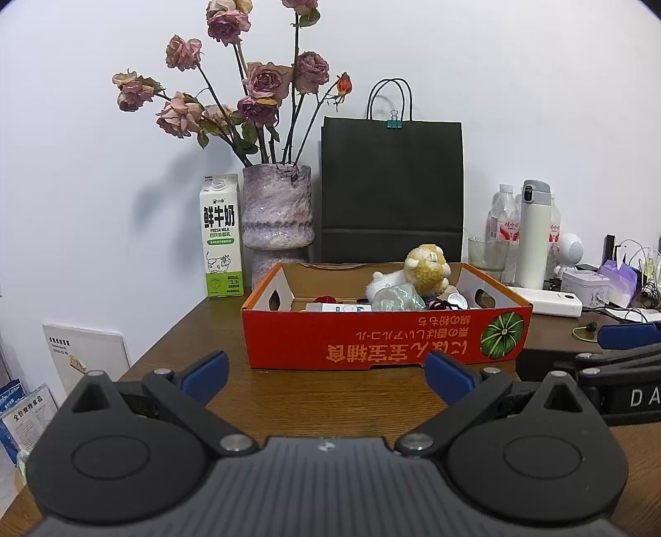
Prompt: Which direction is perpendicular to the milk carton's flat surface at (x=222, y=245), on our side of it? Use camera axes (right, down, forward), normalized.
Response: x=0.19, y=0.22, z=-0.96

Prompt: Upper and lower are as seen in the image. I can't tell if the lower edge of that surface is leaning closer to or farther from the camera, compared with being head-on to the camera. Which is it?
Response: Farther

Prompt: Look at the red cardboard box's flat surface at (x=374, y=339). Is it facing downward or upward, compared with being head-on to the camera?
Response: Down

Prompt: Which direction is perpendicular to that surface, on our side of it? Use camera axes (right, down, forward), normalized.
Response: x=-0.02, y=0.29, z=-0.96

